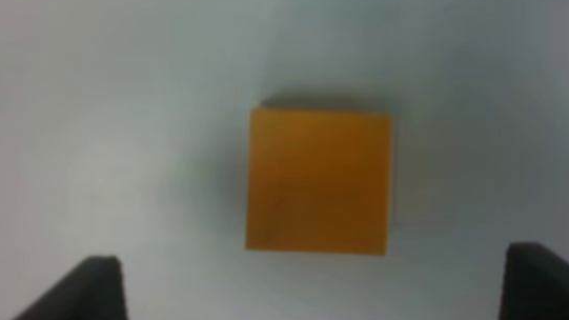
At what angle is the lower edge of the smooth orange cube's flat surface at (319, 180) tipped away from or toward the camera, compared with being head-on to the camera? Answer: away from the camera by 7 deg
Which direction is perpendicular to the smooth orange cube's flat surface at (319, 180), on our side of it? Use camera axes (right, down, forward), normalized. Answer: [-0.04, 0.10, -0.99]
